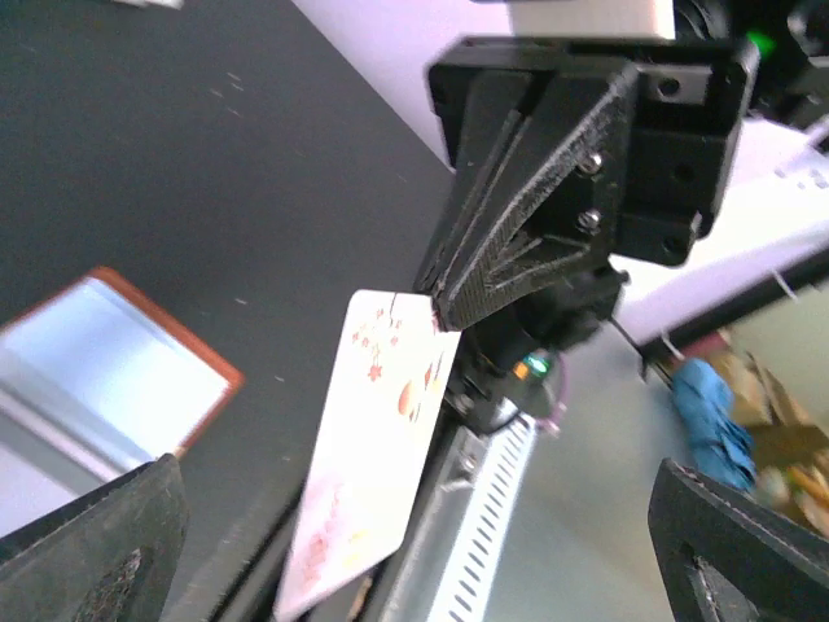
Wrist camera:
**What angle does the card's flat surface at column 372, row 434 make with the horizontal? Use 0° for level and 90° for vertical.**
49°.

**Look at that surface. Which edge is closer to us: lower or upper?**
Upper.

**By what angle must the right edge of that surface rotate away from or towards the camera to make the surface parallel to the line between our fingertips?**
Turn it towards the camera by 53°.

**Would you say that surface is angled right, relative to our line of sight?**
Yes.

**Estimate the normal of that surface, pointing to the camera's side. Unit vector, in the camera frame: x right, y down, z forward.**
(0.79, 0.32, -0.53)

